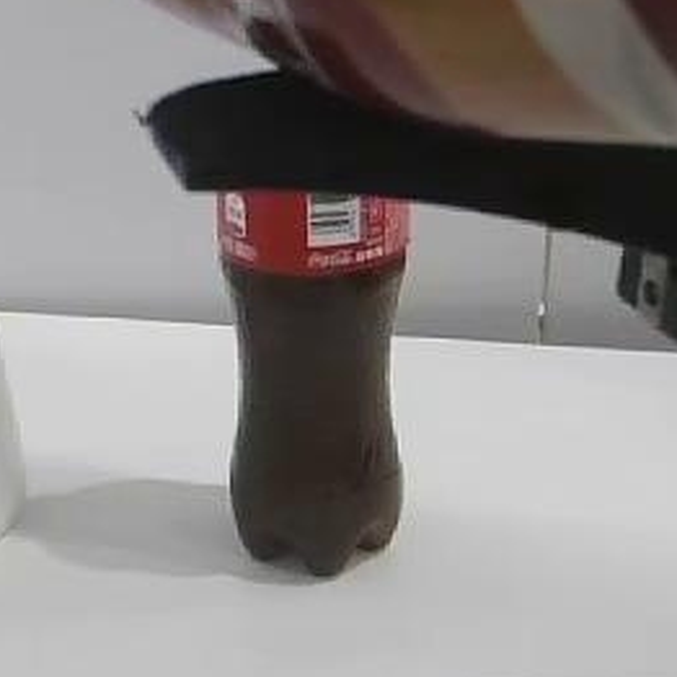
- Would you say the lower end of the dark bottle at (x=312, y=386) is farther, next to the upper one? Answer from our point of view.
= yes
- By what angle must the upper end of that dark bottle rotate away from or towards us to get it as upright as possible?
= 0°
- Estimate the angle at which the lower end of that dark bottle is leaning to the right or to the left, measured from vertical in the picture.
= 1° right
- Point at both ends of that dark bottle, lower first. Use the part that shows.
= (x=316, y=574) and (x=307, y=194)
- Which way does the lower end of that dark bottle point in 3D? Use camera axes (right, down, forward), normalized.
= [0.01, 0.92, 0.40]
